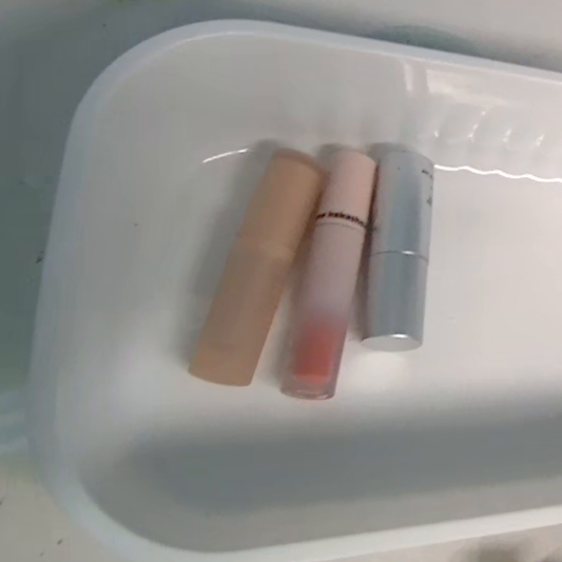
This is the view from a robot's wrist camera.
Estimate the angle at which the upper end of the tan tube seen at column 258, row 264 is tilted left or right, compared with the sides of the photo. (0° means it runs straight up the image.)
20° right.

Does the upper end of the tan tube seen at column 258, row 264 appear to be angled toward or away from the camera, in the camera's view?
Away.

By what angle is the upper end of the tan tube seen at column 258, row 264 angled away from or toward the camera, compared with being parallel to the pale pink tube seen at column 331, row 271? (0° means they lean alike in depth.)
4° toward.

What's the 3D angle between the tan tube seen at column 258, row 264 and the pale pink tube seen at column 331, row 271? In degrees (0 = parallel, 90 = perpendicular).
8°.

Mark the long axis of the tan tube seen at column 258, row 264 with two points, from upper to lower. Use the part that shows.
column 298, row 153 and column 216, row 382

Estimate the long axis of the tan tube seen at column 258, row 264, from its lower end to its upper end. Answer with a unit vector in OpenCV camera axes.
[0.28, -0.93, 0.24]

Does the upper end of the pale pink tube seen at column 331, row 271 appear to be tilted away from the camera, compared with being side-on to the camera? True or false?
True.

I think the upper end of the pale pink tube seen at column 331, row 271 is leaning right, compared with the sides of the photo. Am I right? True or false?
True.

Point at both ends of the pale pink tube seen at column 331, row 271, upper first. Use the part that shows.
column 354, row 150 and column 308, row 398

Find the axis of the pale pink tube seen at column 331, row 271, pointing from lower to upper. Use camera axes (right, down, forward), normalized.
[0.17, -0.94, 0.31]

